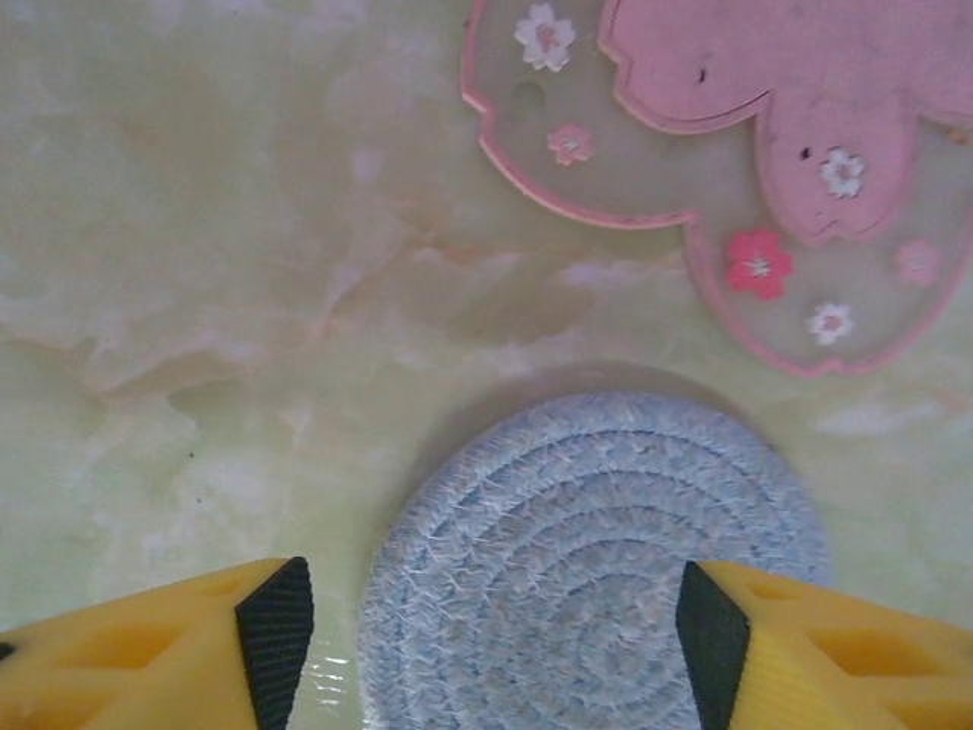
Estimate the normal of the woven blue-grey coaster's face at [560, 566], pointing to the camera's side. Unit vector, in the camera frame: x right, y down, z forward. x=0.12, y=0.12, z=-0.99
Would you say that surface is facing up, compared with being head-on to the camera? no
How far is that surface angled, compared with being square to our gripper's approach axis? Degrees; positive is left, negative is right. -8
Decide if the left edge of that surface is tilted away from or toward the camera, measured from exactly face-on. toward the camera
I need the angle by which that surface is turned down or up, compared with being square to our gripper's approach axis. up by 22 deg
